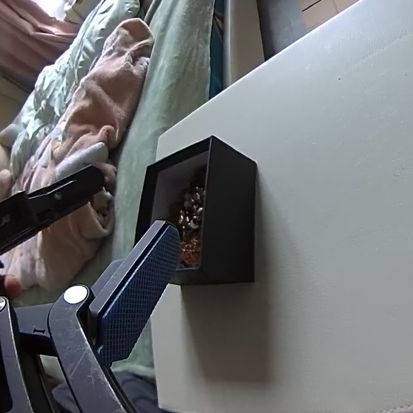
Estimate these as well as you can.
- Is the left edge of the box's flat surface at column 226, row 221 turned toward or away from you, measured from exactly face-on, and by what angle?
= toward by 46 degrees
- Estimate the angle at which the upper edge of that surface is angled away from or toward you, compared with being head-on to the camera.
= away by 13 degrees
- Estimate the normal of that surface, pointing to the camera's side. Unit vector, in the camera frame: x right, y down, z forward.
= x=0.67, y=-0.18, z=-0.72
